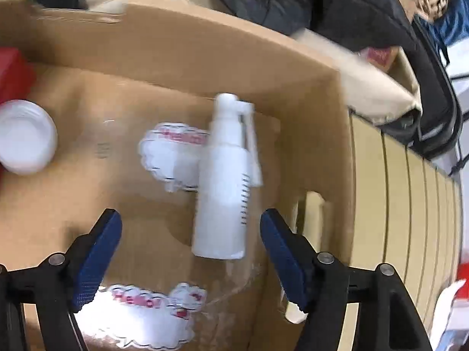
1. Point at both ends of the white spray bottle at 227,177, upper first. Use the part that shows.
237,94 and 214,258
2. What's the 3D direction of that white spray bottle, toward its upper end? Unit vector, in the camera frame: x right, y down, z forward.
(0.12, -0.96, 0.27)
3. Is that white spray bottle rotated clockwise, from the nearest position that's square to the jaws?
yes
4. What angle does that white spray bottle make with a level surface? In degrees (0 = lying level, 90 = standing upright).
2 degrees
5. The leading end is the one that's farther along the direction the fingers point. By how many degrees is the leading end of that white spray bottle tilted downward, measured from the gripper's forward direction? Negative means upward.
-55
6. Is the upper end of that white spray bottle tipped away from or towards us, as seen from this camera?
away
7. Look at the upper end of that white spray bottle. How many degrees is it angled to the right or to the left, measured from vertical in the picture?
8 degrees right
